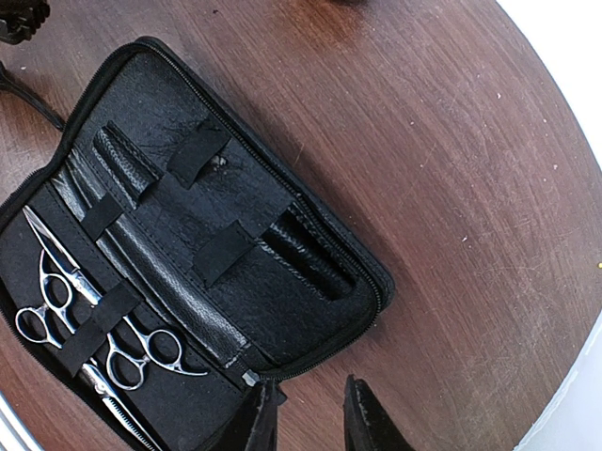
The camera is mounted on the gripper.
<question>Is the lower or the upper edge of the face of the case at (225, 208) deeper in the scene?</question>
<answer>lower</answer>
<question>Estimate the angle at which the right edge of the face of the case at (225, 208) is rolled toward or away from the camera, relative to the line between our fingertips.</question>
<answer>7 deg toward</answer>
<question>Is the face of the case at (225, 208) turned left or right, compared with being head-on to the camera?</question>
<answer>left</answer>
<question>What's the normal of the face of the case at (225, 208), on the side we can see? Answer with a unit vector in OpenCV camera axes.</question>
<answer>(-0.15, 0.21, -0.97)</answer>
